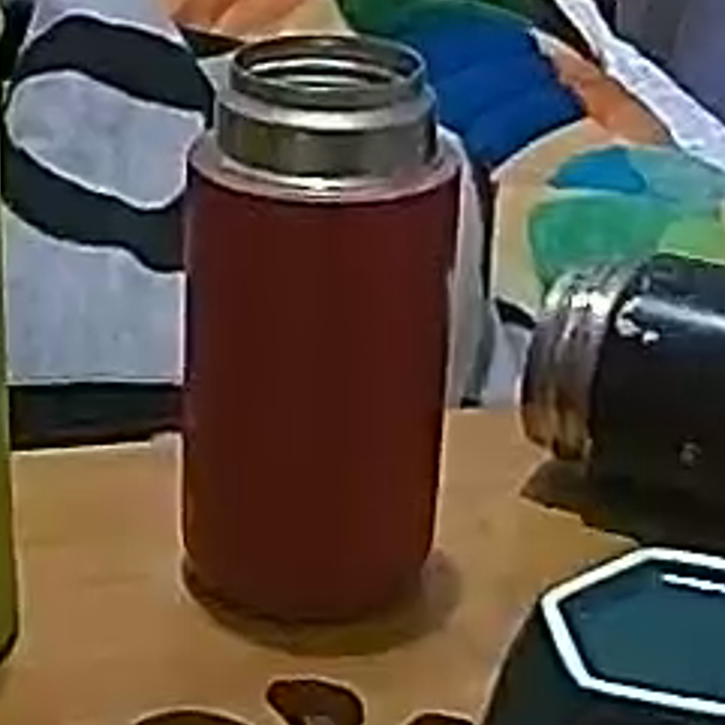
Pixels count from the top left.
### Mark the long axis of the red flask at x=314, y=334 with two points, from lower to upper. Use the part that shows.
x=301, y=631 and x=324, y=36

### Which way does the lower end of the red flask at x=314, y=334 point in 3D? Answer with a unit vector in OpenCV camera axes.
[-0.04, 0.92, 0.40]

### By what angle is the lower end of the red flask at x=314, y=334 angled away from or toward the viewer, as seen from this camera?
23° away

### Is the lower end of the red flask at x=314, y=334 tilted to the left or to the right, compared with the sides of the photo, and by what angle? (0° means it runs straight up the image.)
2° left

